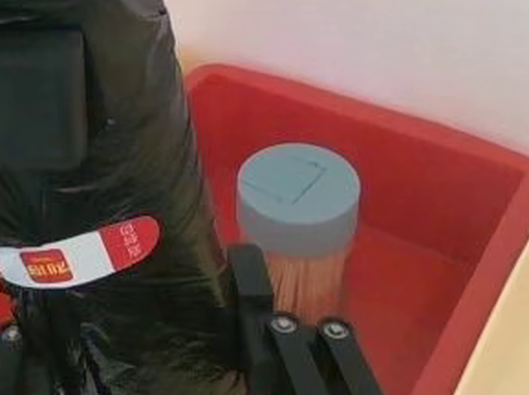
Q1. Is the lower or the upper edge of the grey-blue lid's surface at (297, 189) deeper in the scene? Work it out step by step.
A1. Normal (right, down, forward): [0.02, -0.71, -0.70]
Result: The upper edge.

